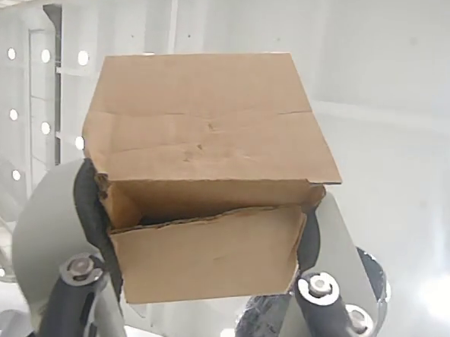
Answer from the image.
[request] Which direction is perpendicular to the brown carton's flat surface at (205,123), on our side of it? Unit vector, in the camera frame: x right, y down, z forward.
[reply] [0.07, -0.70, -0.71]
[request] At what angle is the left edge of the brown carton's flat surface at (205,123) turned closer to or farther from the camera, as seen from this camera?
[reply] 3° closer to the camera
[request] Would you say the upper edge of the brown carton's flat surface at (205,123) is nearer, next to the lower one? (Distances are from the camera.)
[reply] no
